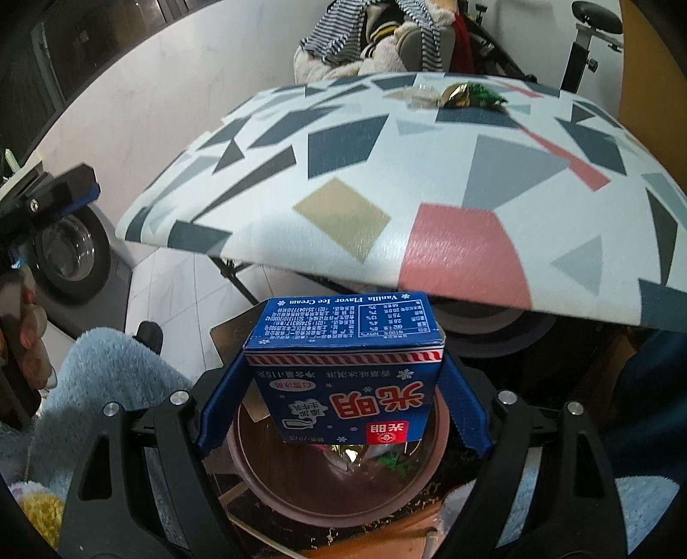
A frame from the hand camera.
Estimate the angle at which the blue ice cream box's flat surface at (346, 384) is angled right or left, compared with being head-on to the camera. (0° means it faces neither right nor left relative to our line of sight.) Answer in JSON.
{"direction": "left", "degrees": 2}

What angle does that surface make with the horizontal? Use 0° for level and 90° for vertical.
59 deg

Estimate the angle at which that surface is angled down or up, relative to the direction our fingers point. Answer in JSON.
{"direction": "down", "degrees": 8}

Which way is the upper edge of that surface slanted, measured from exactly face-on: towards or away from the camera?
towards

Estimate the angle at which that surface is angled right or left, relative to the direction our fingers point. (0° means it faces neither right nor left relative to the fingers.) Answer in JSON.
{"direction": "left", "degrees": 2}

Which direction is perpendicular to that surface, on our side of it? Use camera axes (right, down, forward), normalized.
(-0.04, 0.39, -0.92)

